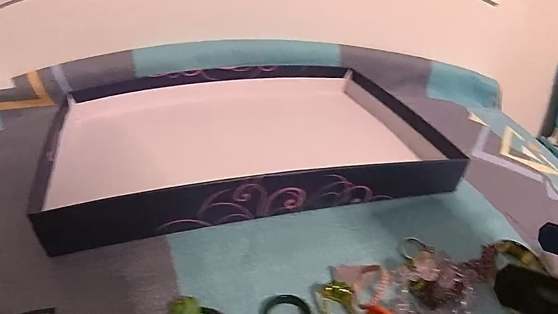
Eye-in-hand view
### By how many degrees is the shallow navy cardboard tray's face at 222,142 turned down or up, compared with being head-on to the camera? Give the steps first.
Normal (right, down, forward): x=0.12, y=-0.84, z=-0.53
Result: up by 59 degrees

